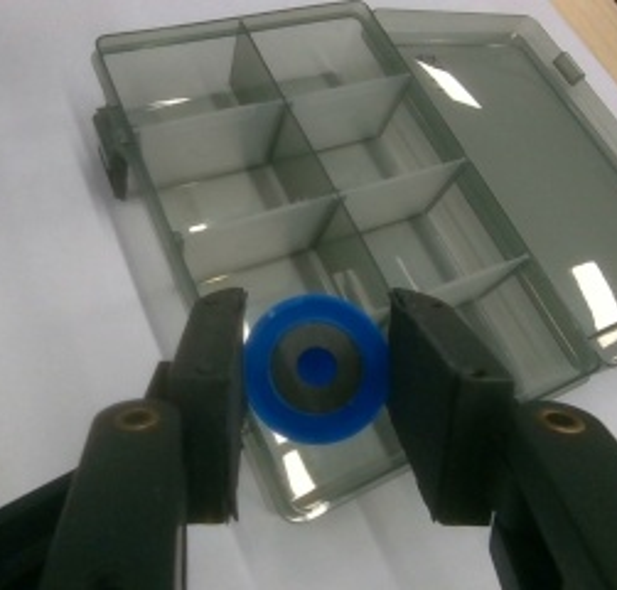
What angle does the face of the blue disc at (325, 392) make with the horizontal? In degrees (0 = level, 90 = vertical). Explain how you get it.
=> Normal (right, down, forward): (0.09, -0.04, -0.99)
Up: (0.26, -0.40, -0.88)
Result: 24°.
